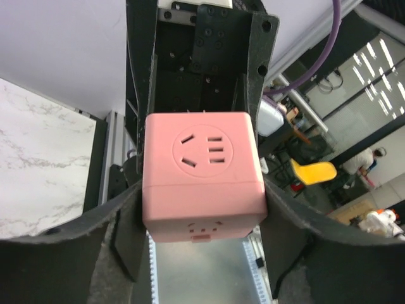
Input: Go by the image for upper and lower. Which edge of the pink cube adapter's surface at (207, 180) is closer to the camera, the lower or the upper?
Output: The lower edge
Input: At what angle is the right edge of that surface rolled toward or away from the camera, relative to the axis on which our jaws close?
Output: 5° away from the camera
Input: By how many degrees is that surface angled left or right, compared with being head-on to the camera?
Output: 5° right
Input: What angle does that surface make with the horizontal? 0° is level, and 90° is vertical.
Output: 43°
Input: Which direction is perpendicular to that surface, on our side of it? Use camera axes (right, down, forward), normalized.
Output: (0.06, -0.48, -0.87)
